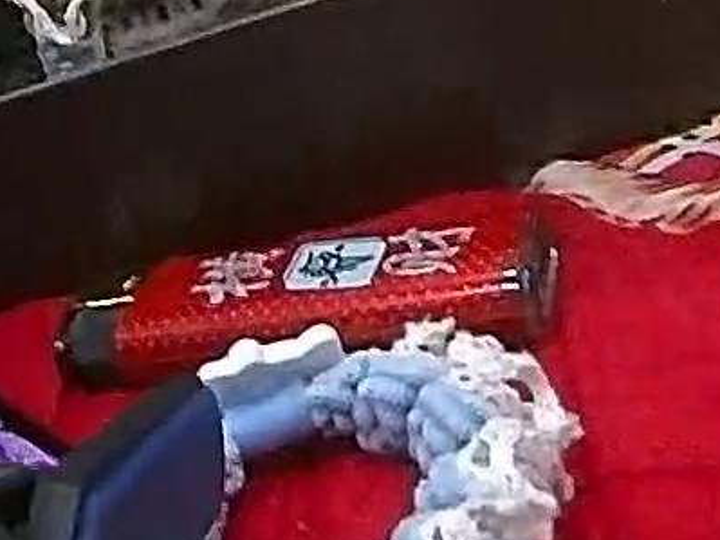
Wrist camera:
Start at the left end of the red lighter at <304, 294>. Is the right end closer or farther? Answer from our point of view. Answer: closer
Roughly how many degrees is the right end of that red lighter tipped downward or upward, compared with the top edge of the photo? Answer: 11 degrees upward
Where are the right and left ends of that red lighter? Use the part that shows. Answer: <554, 242> and <54, 342>
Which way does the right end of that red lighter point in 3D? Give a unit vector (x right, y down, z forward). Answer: [0.93, -0.20, -0.30]
